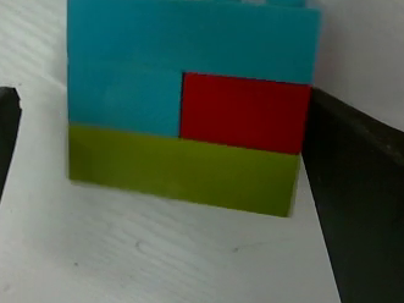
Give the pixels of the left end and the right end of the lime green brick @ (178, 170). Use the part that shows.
(65, 149) and (296, 191)
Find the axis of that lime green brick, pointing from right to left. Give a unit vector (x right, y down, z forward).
[-0.99, -0.16, 0.04]
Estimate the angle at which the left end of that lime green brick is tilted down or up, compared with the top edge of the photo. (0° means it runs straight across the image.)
10° up.
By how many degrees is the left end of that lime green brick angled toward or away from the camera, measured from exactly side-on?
5° away from the camera.
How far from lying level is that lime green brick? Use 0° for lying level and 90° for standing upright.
0°.
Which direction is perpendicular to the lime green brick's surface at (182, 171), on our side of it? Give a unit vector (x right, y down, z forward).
[-0.11, 0.49, -0.86]
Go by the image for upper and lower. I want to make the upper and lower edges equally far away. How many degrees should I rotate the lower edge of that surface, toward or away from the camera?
Turn it 32° toward the camera.
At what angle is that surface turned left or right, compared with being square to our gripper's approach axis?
13° left.
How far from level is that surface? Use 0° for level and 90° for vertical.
1°.
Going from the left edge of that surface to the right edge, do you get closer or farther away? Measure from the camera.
Closer.
